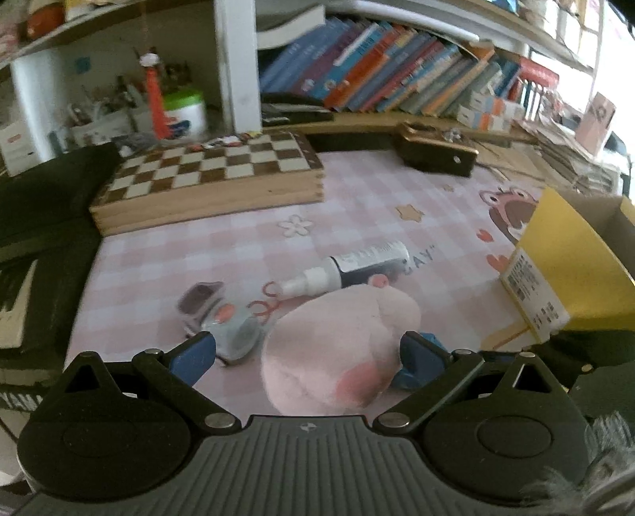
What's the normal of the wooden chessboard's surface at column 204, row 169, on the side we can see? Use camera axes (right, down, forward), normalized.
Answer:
x=0.04, y=-0.70, z=-0.71
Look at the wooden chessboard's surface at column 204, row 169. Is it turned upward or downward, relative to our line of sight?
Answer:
upward
